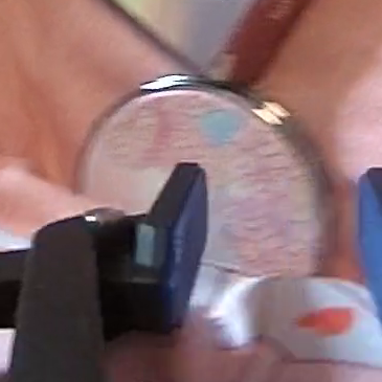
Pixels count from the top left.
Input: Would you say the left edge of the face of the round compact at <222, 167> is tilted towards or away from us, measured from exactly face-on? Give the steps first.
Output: Normal (right, down, forward): (-0.44, 0.04, -0.89)
Result: Away
